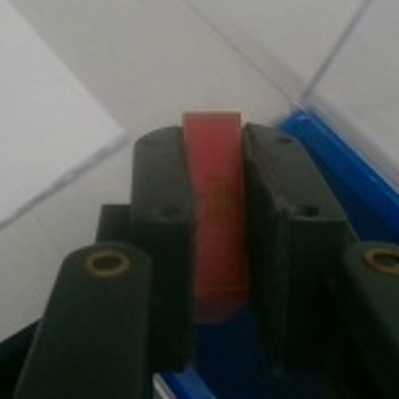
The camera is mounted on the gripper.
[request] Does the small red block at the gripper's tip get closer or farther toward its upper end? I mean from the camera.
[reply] Farther
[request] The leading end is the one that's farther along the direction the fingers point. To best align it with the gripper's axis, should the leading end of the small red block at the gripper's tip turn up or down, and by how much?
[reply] Turn it 41° down
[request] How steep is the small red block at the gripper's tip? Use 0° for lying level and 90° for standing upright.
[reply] 3°
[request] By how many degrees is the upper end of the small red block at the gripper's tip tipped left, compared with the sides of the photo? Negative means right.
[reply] 2
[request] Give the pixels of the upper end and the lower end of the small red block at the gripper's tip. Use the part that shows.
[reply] (215, 111) and (223, 322)
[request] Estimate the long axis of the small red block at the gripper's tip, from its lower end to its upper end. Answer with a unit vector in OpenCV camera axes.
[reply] x=-0.02, y=-0.91, z=0.42
